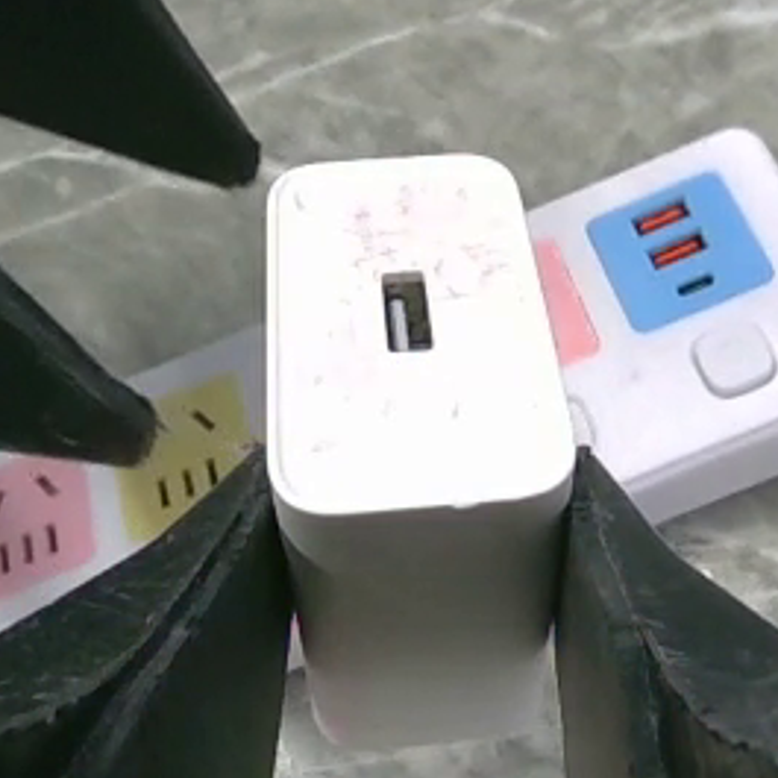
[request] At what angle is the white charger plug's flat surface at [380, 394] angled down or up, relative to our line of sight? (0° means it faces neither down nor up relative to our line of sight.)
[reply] Up by 39°.
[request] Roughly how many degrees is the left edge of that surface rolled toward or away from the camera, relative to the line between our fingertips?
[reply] Toward by 1°.
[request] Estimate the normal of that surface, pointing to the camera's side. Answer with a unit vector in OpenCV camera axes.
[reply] [-0.03, -0.63, -0.77]
